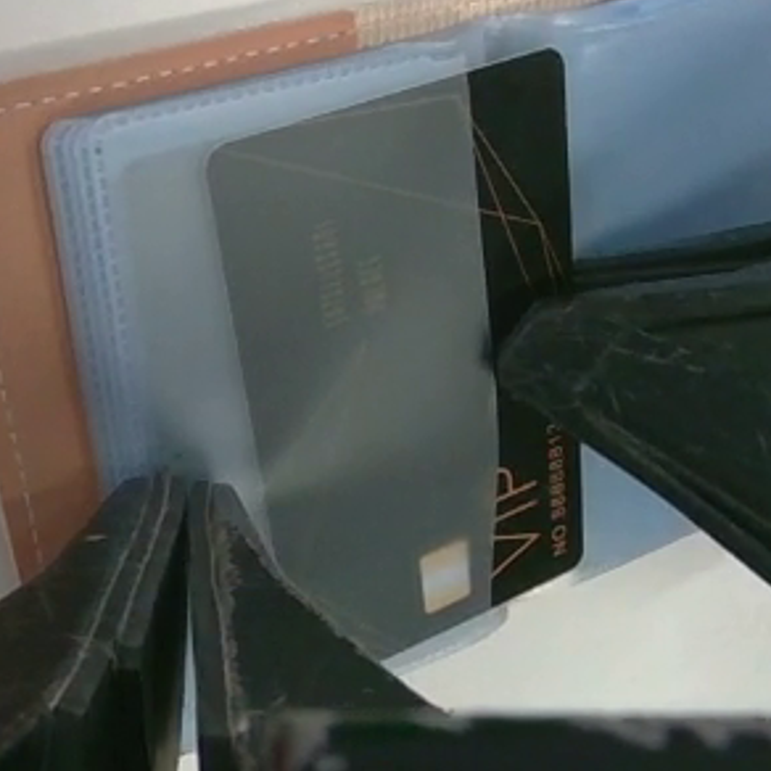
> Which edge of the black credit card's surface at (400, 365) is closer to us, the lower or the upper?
the upper edge
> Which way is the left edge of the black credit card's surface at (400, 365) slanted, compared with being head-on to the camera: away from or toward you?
toward me
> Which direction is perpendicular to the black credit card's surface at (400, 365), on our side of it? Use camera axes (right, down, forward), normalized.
x=0.50, y=0.31, z=-0.81
